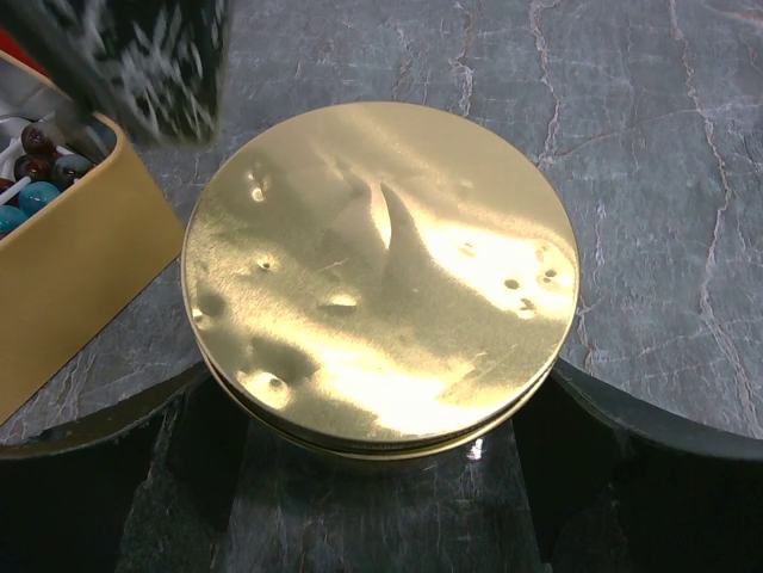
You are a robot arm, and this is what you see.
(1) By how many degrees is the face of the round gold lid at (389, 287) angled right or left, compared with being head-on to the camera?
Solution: right by 1°
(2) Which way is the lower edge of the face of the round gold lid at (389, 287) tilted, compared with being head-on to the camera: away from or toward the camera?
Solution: toward
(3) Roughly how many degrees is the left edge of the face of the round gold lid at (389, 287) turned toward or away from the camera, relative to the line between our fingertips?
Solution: toward by 1°
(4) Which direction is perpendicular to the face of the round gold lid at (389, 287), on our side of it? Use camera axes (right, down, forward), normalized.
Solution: [0.00, -0.44, -0.90]
